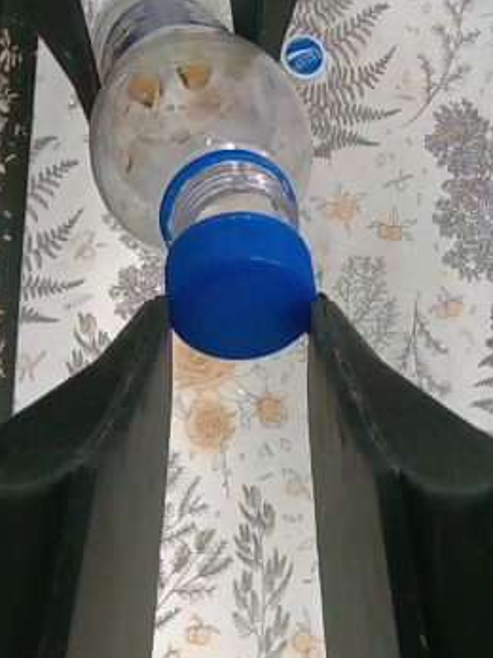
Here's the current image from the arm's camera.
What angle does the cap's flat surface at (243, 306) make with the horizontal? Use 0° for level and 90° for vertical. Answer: 41°
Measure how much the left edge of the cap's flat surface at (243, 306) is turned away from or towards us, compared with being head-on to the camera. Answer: 5° towards
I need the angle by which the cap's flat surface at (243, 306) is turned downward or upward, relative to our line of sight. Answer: 40° down
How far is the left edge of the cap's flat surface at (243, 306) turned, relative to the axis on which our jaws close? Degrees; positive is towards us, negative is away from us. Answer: 5
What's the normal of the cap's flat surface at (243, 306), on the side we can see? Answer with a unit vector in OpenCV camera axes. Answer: x=0.07, y=0.67, z=-0.74
